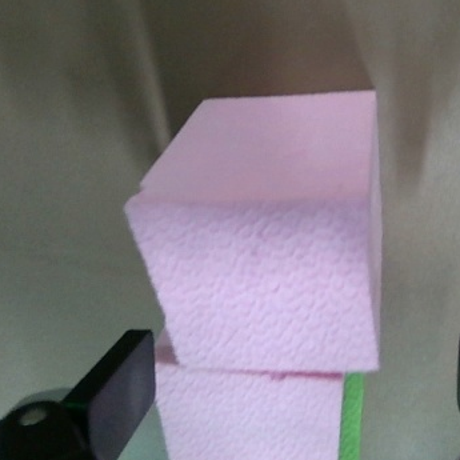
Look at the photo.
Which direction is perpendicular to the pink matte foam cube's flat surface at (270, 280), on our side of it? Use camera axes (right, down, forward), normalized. x=-0.25, y=0.59, z=-0.77
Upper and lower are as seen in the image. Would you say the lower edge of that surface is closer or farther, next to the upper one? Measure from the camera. farther
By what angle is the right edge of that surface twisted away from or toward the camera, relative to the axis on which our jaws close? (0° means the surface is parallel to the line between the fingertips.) toward by 5°
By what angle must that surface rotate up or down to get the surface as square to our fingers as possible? turn it up by 24°
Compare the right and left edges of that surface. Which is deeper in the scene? left
